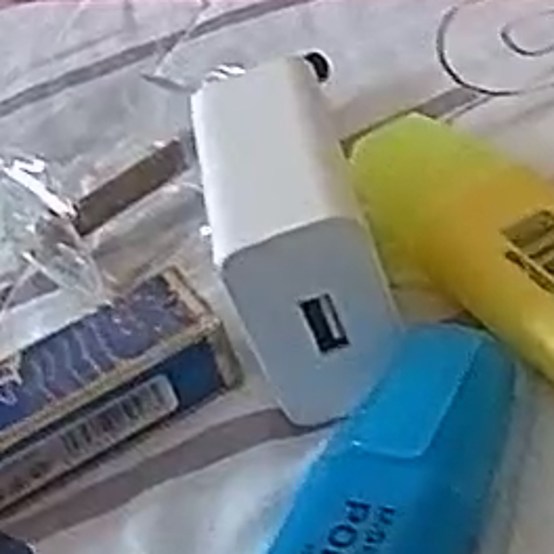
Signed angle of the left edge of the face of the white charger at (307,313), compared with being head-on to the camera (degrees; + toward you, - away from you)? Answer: 4
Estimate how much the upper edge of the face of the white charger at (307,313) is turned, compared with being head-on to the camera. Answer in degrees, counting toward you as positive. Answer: 38
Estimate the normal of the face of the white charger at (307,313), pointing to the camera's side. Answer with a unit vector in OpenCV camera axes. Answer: x=0.03, y=0.59, z=-0.81
